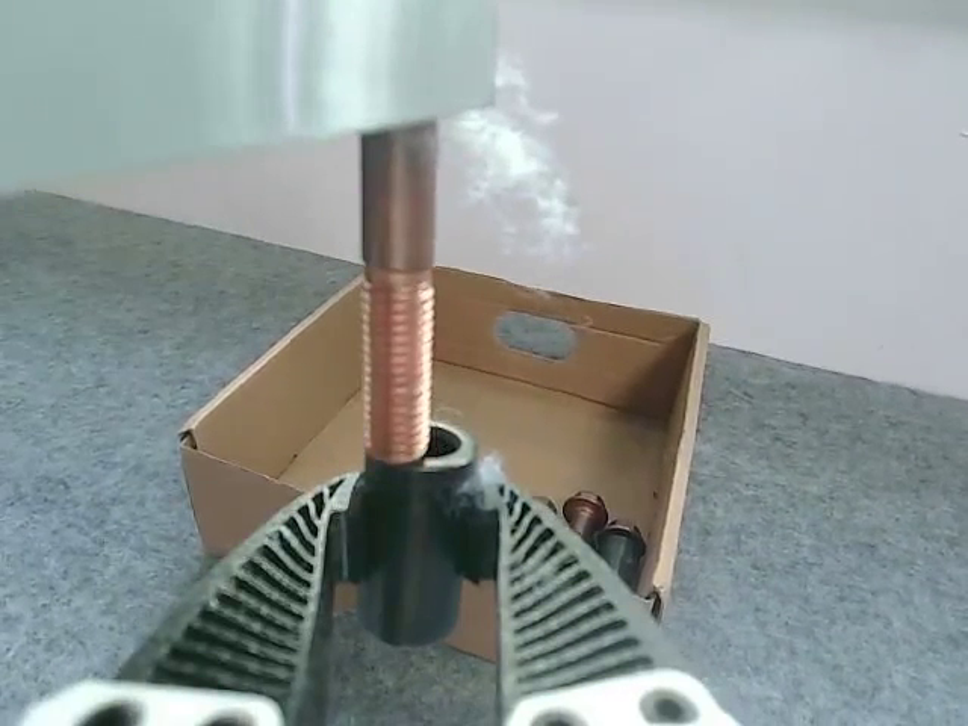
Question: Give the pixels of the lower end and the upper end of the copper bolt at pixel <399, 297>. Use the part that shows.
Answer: <399, 463> and <399, 123>

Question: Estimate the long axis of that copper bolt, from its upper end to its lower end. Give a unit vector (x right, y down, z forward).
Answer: [-0.06, 0.87, 0.50]

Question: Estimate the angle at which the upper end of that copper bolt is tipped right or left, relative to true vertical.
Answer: 0°.

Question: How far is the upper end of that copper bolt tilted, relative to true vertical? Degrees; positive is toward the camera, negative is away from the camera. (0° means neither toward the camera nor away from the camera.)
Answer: -3

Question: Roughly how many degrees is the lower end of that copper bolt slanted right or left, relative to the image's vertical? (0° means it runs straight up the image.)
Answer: 0°.

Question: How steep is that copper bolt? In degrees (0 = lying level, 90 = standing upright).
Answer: 87°.

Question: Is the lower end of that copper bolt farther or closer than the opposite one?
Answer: Farther.

